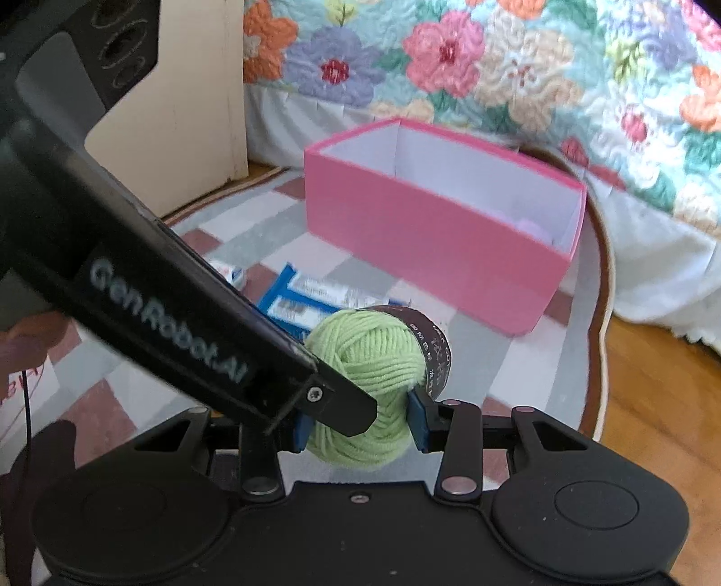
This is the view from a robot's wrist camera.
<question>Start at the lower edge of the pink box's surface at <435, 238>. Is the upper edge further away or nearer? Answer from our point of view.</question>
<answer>Nearer.</answer>
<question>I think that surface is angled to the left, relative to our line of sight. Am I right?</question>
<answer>Yes.</answer>
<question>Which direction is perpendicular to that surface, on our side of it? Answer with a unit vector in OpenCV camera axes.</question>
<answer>[-0.60, 0.56, -0.57]</answer>
